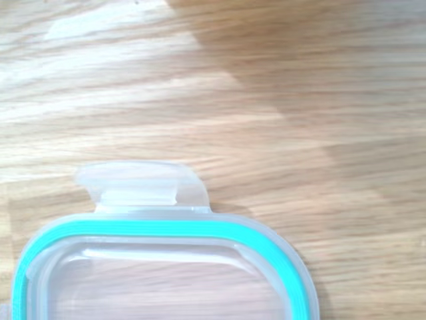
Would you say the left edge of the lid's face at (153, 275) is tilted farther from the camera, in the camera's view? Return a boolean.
True
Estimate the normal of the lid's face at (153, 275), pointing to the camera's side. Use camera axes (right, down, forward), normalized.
[-0.24, -0.01, -0.97]
